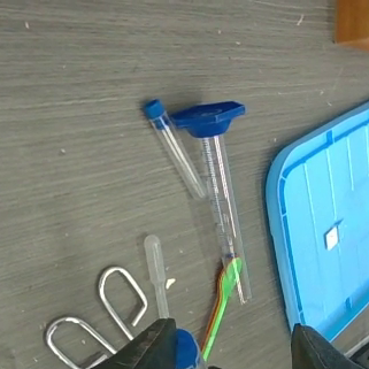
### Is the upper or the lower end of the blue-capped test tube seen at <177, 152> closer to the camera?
Upper

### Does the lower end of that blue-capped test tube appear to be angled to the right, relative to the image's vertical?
Yep

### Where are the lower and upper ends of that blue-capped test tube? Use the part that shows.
<203, 199> and <149, 102>

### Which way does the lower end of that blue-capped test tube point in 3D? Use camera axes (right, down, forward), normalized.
[0.45, 0.78, 0.44]

